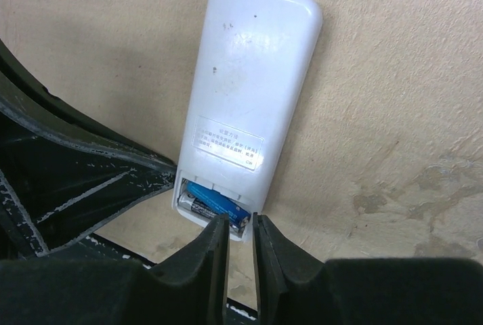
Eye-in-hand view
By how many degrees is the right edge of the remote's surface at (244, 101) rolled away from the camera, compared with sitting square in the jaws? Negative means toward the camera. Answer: -22
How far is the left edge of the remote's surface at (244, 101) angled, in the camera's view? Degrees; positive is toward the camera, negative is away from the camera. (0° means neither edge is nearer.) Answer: -23
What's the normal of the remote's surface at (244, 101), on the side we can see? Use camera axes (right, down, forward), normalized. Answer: (-0.39, 0.28, -0.88)
